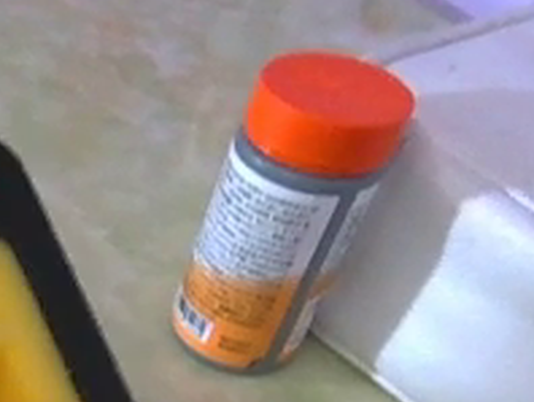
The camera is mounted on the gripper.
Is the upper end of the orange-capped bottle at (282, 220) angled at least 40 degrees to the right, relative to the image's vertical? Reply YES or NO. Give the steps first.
Ends: upper (351, 56); lower (221, 367)
Result: NO

